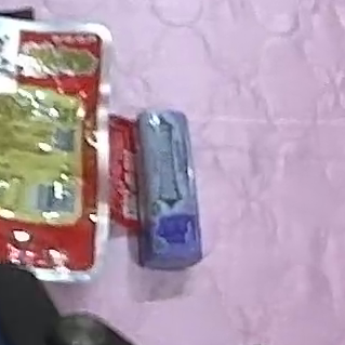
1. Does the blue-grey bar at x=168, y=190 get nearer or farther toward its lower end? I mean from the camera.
Nearer.
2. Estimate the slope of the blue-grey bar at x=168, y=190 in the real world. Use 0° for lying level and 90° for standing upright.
1 degree.
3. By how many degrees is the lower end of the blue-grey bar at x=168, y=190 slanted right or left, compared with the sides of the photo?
Right by 2 degrees.
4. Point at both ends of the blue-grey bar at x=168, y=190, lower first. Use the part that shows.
x=168, y=271 and x=163, y=108
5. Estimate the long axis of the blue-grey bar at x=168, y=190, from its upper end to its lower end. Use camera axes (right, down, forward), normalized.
[0.07, 0.90, -0.44]
